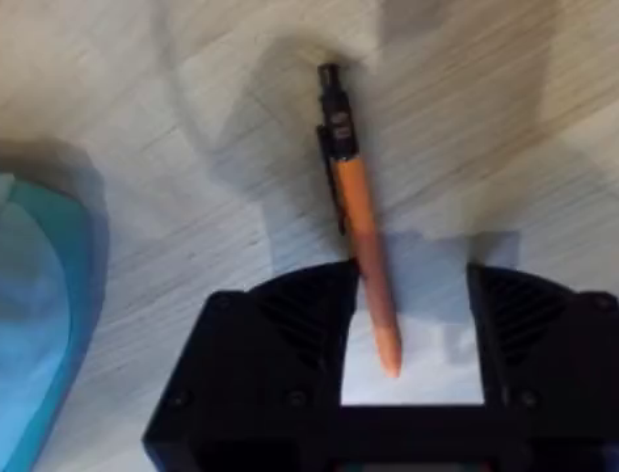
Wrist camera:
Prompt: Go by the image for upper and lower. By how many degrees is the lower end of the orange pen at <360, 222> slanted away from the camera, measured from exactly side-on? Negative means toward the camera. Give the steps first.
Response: Ends: lower <398, 376>; upper <321, 65>
Axis, upper to lower (right, down, forward): x=0.26, y=0.86, z=0.44
Result: 29

